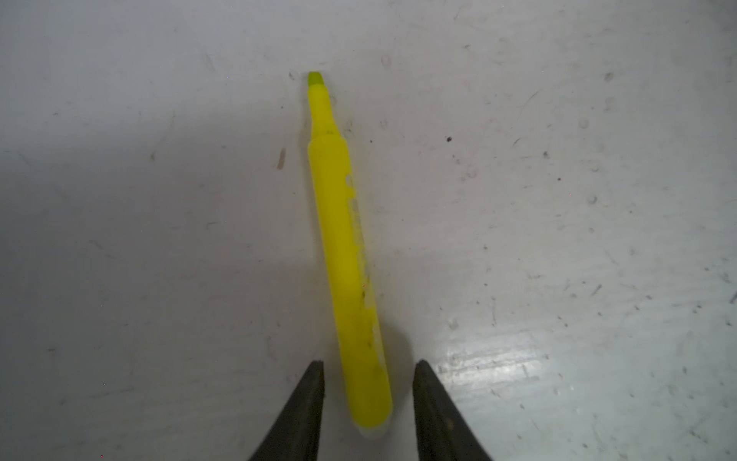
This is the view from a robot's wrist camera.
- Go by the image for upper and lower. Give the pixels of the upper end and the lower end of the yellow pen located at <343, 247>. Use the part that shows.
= <309, 72> and <379, 436>
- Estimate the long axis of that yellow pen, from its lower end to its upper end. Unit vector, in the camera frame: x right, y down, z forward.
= x=-0.21, y=-0.98, z=0.04
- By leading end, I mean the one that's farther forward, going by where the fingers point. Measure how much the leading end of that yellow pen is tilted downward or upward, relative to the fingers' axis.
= Up by 60 degrees.
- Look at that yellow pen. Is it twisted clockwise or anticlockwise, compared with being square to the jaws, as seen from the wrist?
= Anticlockwise.
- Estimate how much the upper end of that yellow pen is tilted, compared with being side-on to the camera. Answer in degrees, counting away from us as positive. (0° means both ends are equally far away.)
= 0
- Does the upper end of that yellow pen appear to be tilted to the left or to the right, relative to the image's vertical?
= Left.
